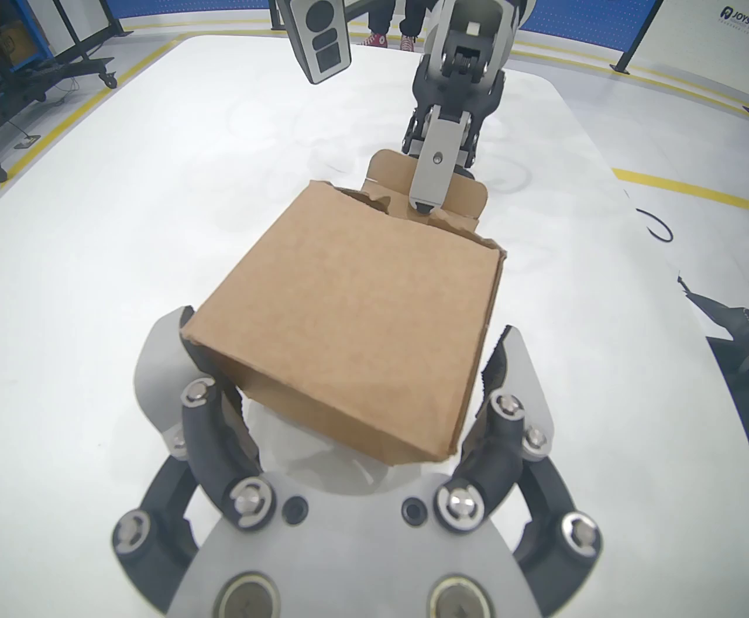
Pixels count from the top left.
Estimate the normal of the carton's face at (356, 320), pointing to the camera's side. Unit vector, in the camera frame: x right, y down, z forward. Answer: [0.12, -0.41, -0.90]
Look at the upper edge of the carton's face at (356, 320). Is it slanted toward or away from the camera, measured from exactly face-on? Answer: Away.
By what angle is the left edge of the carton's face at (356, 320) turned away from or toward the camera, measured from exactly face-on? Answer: Toward by 4°.
